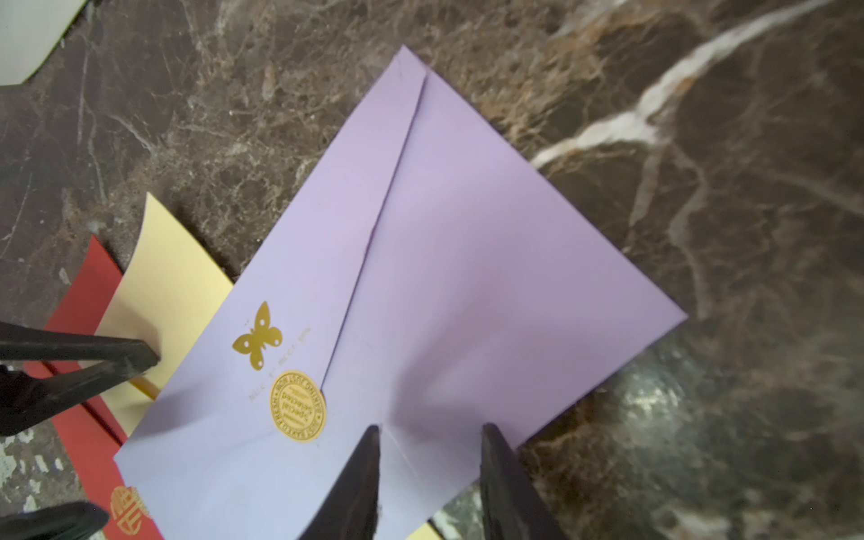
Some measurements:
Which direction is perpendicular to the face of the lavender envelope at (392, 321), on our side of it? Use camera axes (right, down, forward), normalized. [-0.28, 0.06, -0.96]
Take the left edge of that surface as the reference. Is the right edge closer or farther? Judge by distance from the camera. Closer
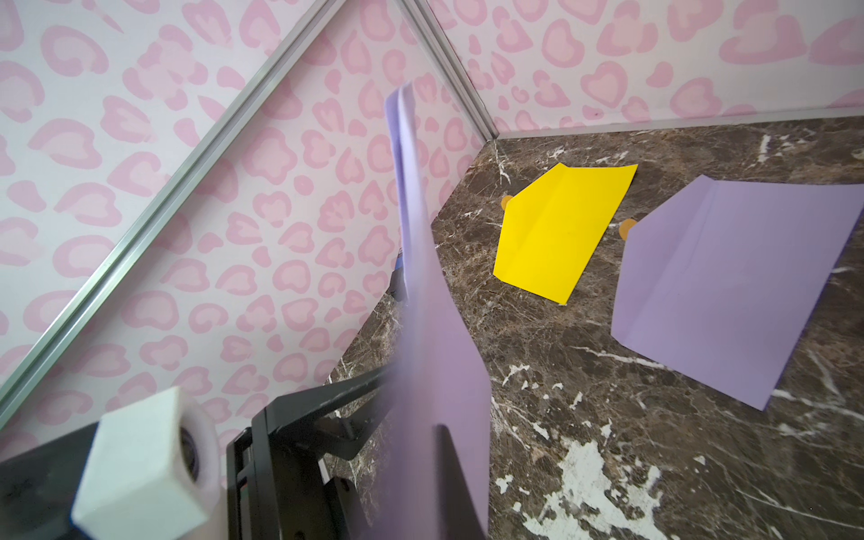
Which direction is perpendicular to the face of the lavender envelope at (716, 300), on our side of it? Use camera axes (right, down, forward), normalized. [-0.59, -0.51, -0.63]
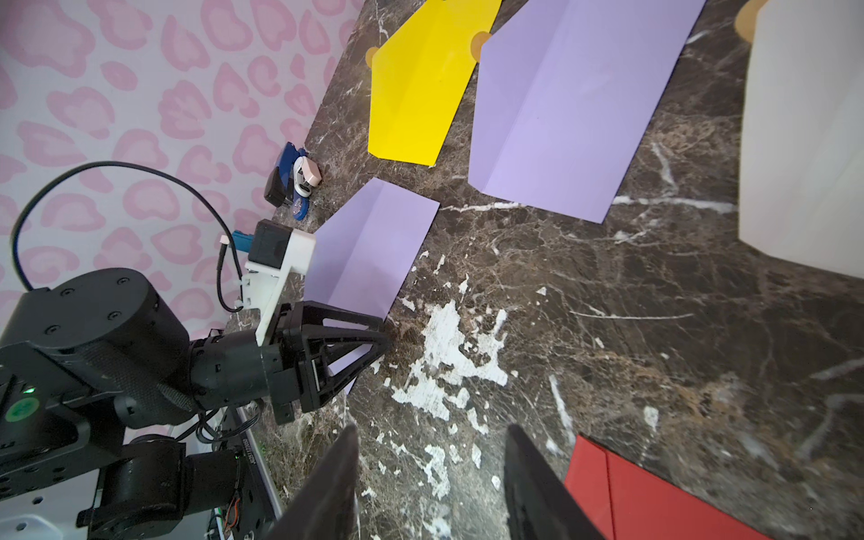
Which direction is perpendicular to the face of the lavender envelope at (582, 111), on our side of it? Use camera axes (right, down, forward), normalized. [-0.59, -0.26, -0.76]
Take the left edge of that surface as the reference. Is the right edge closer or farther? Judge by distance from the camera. Closer
